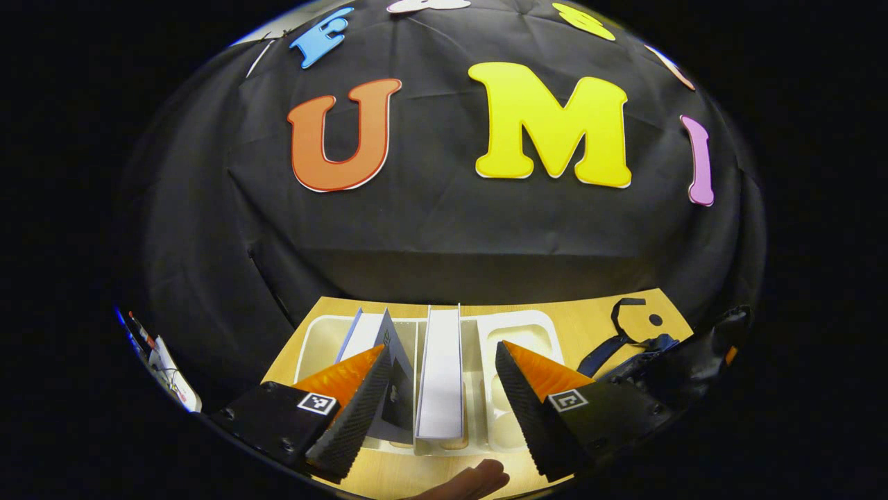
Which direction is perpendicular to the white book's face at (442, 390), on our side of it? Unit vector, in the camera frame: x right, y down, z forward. x=-0.02, y=-0.88, z=-0.47
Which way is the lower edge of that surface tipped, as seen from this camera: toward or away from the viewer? Toward.
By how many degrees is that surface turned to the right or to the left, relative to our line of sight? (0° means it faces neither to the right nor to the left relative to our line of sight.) Left by 2°.
